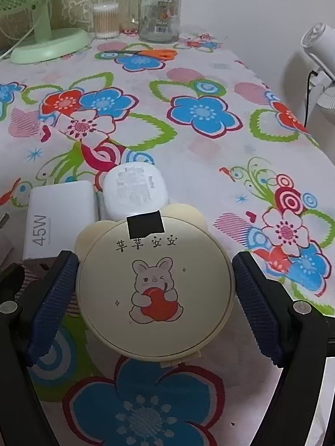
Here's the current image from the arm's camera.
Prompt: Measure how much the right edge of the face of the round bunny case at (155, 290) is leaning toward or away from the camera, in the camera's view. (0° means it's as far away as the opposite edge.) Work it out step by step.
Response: Normal (right, down, forward): [-0.02, -0.50, -0.87]
Result: Toward by 3 degrees.

